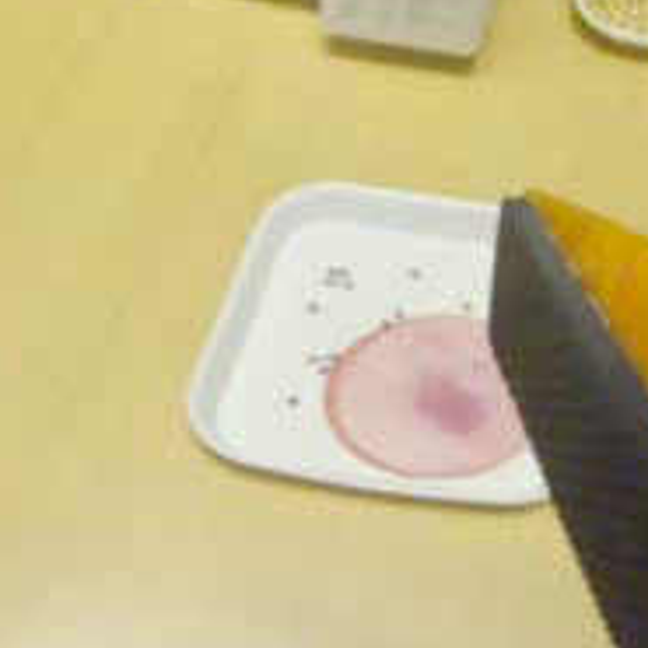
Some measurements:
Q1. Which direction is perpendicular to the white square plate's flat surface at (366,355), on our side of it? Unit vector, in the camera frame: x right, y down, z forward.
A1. [0.00, -0.48, -0.88]

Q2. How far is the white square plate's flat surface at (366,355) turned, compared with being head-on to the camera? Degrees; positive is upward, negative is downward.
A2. 27

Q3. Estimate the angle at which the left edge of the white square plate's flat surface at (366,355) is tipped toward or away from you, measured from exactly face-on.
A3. Toward me by 2°

